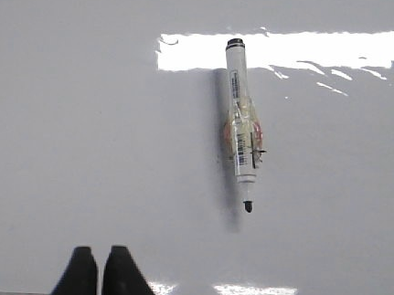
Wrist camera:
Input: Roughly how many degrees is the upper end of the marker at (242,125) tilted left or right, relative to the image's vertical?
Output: 6° left.
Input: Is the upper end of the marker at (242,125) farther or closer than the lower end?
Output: Farther.
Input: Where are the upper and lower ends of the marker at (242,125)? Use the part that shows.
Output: (234,38) and (251,212)
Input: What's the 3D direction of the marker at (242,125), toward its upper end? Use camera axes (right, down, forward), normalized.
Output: x=-0.06, y=-0.95, z=0.30
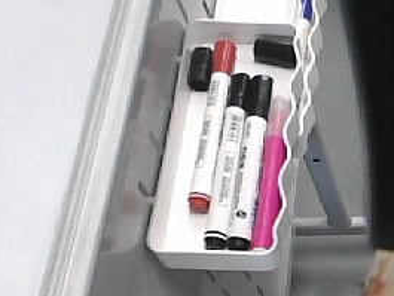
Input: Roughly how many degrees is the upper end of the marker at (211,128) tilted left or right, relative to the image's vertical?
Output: 10° right.
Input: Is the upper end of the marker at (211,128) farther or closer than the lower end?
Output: Farther.
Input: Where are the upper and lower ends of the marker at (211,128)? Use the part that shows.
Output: (226,39) and (197,213)
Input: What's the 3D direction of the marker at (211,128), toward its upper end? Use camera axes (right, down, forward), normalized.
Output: x=0.17, y=-0.81, z=0.56
